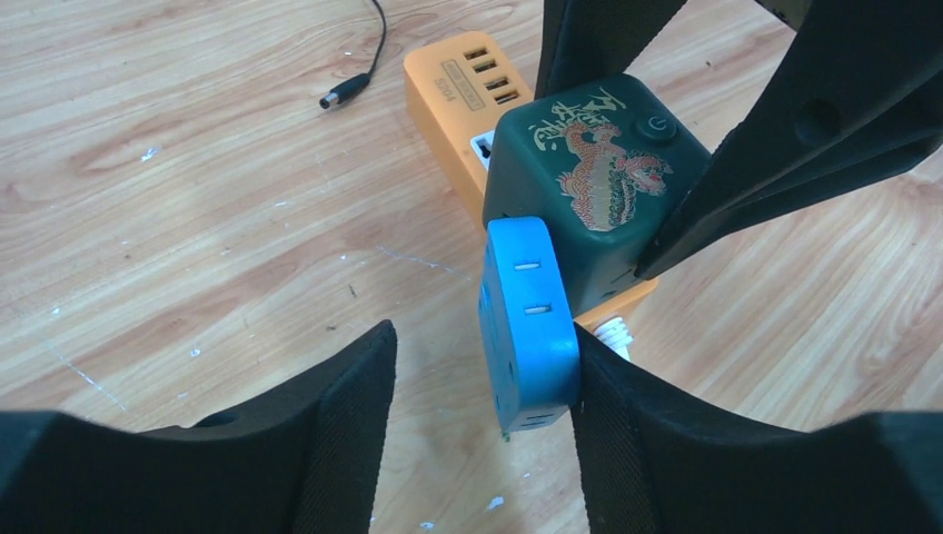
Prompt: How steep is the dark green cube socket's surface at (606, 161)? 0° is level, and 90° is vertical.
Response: 4°

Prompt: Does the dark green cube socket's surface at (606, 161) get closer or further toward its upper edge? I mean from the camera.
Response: further

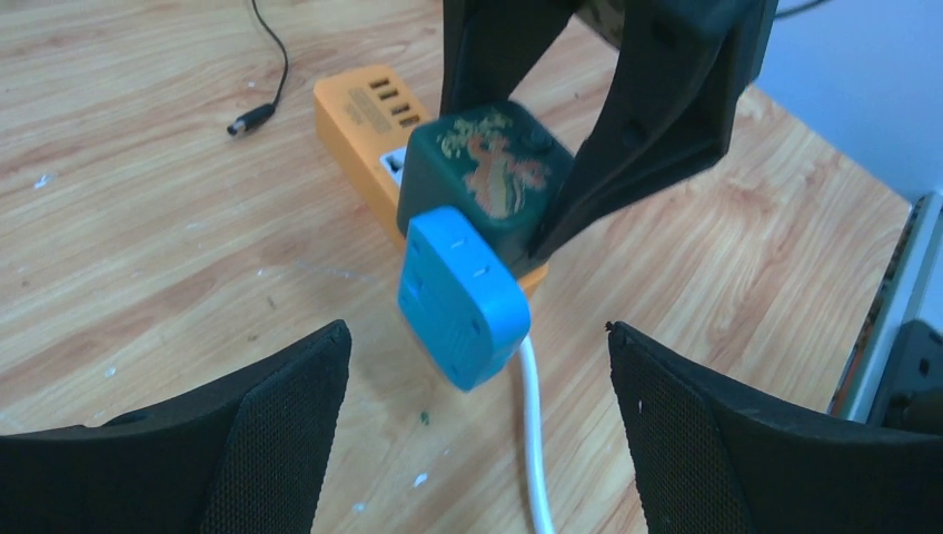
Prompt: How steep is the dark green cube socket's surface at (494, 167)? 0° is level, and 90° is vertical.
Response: 4°

